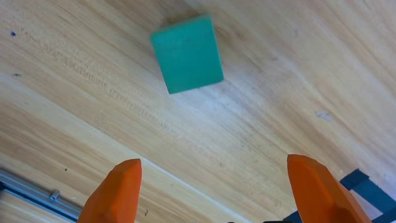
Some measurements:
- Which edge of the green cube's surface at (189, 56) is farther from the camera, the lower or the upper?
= the lower edge
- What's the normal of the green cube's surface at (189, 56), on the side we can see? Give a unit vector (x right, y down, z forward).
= x=-0.05, y=0.40, z=-0.92
